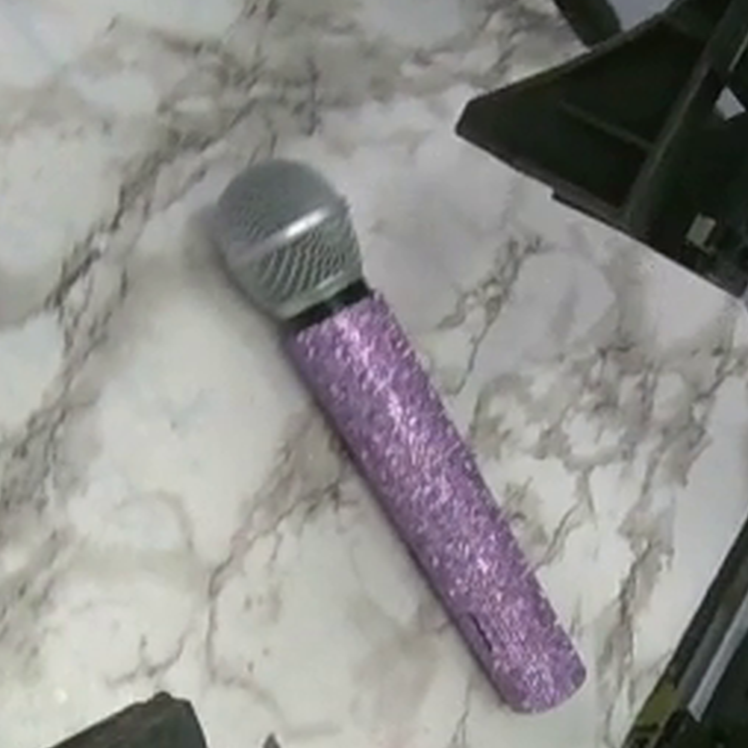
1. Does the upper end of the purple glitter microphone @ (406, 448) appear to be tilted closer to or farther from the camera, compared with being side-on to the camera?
Closer
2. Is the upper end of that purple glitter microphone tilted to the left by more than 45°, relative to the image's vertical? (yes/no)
No
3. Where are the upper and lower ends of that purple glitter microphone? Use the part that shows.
(242, 173) and (558, 703)
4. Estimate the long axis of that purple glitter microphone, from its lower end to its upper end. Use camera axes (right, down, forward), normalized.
[-0.50, -0.85, -0.15]
